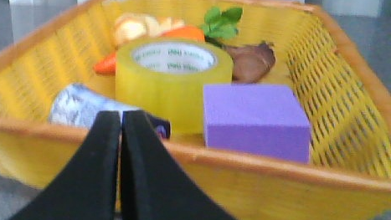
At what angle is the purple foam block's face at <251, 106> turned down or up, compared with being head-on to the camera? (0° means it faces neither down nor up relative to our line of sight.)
62° up
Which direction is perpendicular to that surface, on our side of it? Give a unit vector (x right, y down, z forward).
x=0.00, y=-0.88, z=-0.48
